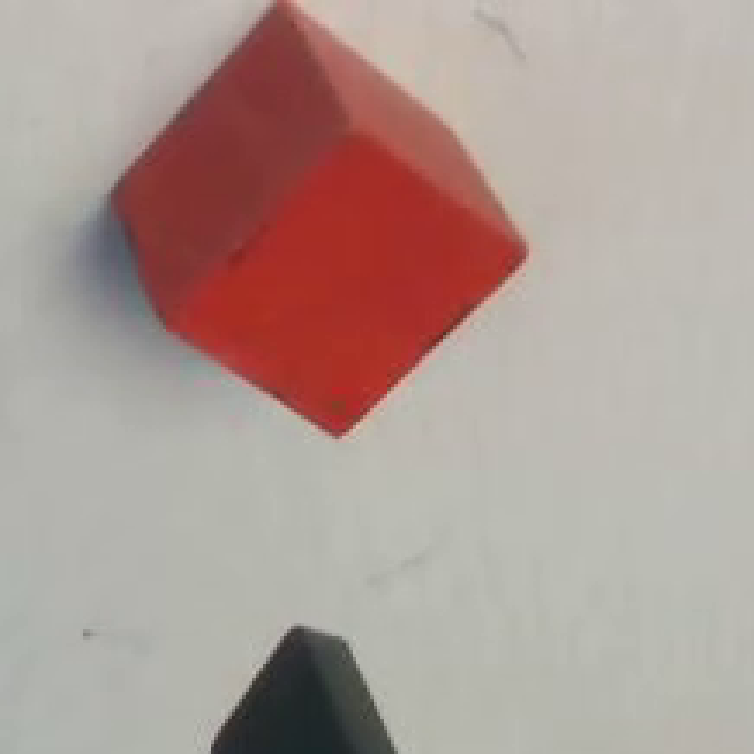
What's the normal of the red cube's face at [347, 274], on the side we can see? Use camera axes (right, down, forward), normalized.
[0.28, 0.57, -0.77]
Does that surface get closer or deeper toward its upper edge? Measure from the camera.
closer
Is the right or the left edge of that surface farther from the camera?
right
